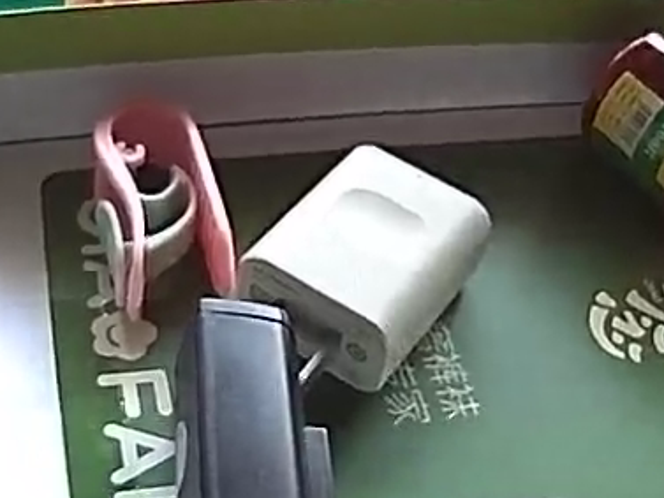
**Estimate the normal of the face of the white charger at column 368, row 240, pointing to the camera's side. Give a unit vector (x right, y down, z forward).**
x=0.11, y=-0.67, z=-0.74

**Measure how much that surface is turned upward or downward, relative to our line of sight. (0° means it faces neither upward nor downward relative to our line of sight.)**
up by 43 deg

